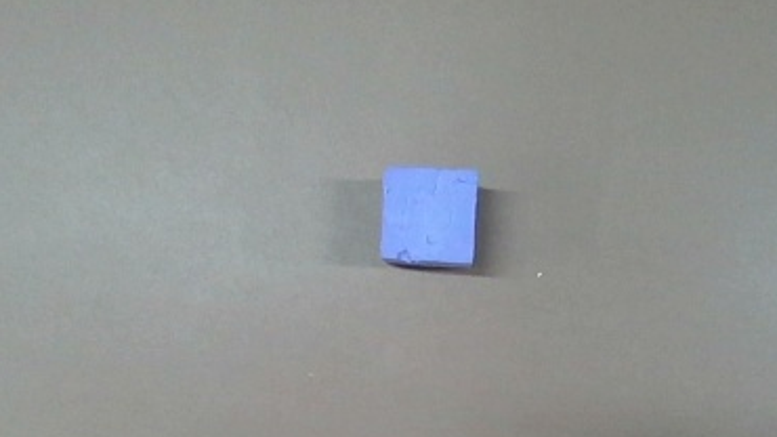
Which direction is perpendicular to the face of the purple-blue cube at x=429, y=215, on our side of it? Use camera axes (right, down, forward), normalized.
x=-0.05, y=-0.10, z=-0.99
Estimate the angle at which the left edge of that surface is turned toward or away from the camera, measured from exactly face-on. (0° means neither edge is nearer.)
0 degrees.
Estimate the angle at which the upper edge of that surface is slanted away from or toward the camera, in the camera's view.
Away from the camera by 6 degrees.
